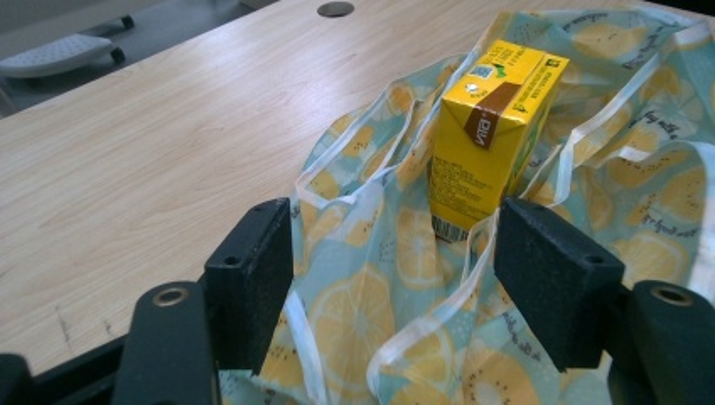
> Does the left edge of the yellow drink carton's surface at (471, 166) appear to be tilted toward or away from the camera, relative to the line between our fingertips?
away
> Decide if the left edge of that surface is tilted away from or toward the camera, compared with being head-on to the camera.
away
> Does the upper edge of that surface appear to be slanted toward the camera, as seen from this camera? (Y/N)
Y
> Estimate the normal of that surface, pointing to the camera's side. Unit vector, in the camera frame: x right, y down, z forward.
[-0.58, 0.64, -0.51]
